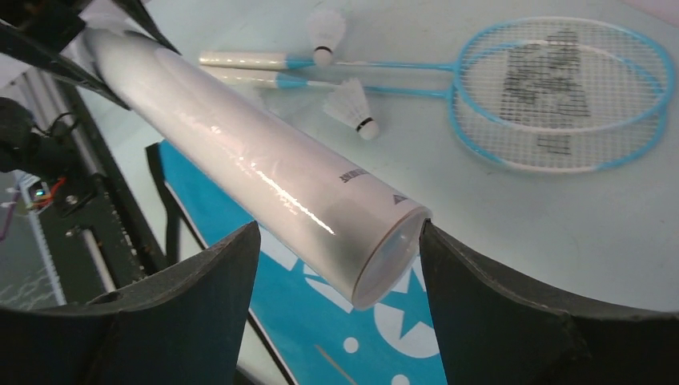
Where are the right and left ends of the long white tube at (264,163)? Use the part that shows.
(404,272) and (87,26)
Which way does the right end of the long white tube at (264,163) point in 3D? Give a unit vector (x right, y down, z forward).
(0.72, 0.51, -0.47)
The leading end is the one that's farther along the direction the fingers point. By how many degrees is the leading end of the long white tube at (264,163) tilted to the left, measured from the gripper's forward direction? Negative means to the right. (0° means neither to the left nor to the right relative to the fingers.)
46
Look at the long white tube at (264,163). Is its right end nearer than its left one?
yes
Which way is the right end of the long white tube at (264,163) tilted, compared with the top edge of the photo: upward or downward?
downward
